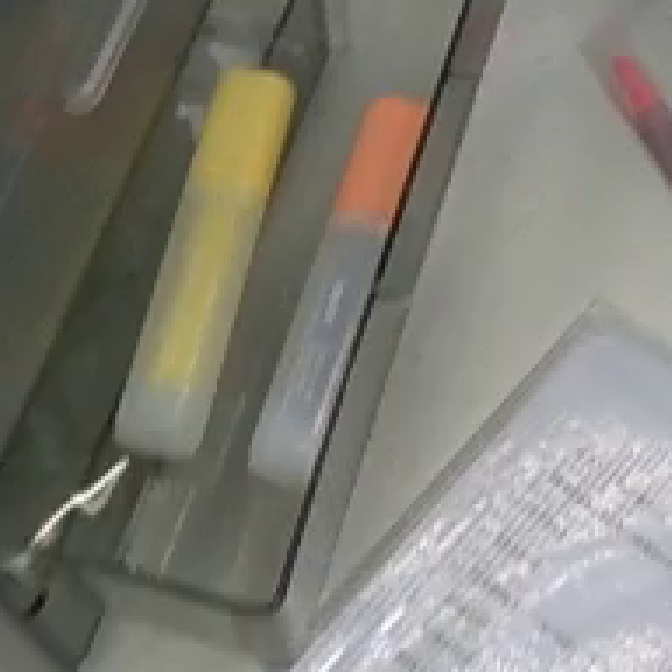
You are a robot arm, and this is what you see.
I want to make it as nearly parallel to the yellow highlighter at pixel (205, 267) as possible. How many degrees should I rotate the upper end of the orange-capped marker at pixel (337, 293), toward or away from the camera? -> 0°
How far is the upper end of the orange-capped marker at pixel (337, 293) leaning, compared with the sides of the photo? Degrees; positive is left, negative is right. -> -18
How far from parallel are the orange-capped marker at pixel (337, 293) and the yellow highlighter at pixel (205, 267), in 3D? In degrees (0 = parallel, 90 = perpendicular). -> 3°
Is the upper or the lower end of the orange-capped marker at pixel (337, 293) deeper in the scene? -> the upper end
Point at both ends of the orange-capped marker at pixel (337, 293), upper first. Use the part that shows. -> (402, 93) and (276, 485)
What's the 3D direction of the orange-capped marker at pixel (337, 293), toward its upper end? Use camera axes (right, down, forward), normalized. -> (0.28, -0.87, 0.42)
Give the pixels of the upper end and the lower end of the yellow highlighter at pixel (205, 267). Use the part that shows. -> (264, 69) and (149, 457)
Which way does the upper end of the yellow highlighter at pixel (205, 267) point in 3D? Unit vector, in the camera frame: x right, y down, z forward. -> (0.23, -0.88, 0.42)
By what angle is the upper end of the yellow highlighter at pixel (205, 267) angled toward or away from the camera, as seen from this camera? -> 27° away from the camera
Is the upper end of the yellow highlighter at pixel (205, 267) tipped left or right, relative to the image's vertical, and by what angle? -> 17° right
